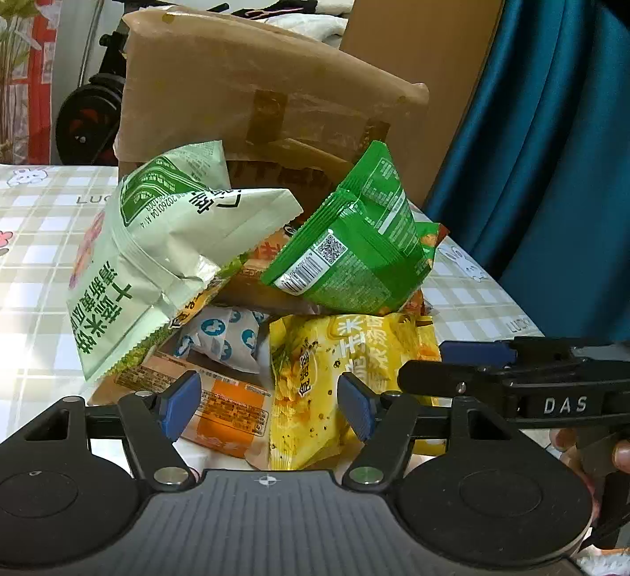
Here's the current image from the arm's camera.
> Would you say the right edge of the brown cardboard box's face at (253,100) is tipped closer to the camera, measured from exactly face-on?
no
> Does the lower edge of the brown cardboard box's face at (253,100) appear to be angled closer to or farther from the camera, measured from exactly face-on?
farther from the camera
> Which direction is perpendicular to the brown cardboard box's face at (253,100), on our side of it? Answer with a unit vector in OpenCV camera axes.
[0.36, 0.65, -0.67]
